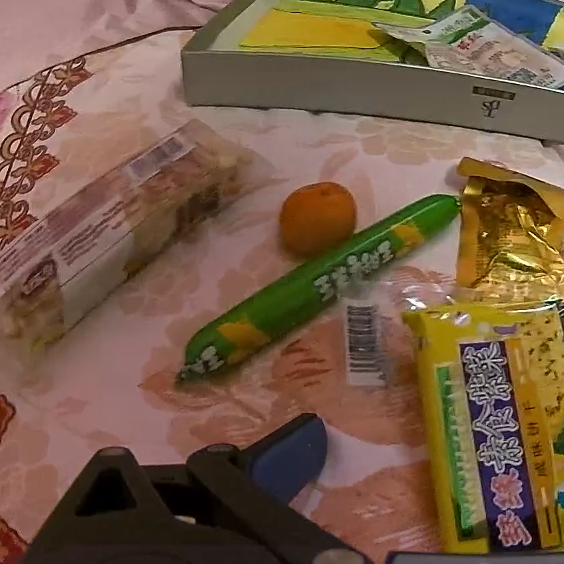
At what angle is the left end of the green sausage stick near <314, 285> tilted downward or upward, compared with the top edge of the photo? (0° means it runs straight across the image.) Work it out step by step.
Ends: left <176, 378>; right <458, 198>
Result: 33 degrees downward.

